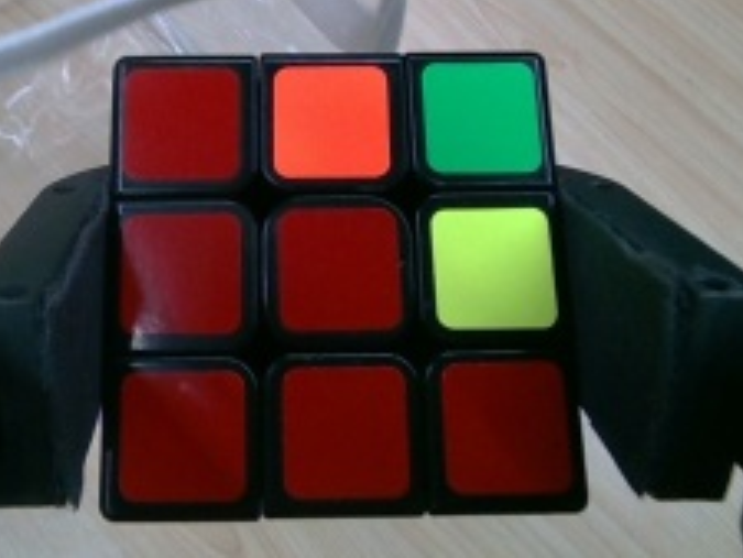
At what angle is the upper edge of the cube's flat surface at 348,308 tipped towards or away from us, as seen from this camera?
3° away
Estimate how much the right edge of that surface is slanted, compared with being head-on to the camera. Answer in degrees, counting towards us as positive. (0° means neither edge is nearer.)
-6
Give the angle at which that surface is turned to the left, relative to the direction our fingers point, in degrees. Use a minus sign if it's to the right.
2
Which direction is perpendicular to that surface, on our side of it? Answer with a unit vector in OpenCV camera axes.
[0.13, -0.10, -0.99]
